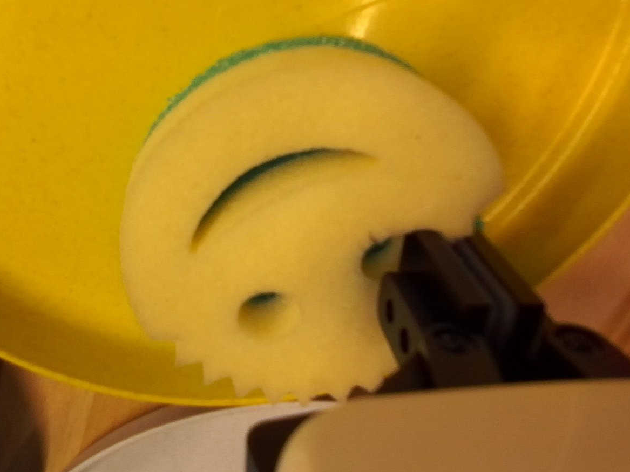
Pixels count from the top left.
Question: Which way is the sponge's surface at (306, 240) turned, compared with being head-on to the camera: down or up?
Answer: down

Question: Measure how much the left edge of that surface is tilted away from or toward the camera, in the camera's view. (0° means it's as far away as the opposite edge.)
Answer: toward by 9°

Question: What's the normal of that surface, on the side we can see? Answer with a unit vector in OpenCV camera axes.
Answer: (0.16, 0.43, -0.89)

